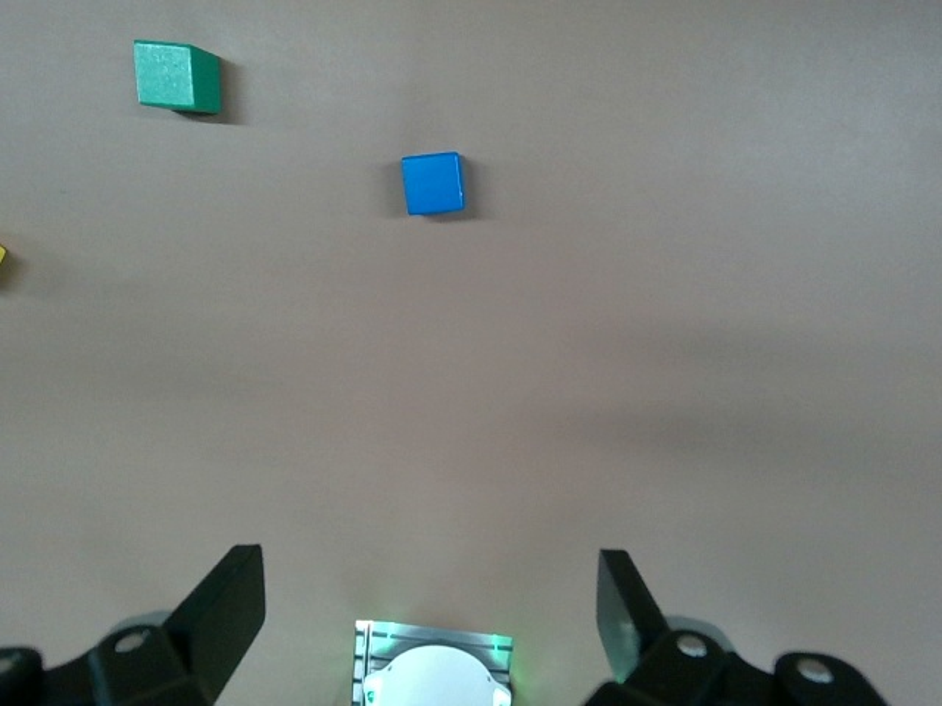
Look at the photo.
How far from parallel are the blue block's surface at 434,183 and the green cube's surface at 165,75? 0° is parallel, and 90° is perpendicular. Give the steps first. Normal (right, down, forward): [-0.05, 0.30, -0.95]
Other normal: [-0.01, 0.31, -0.95]
Result: 3 degrees.
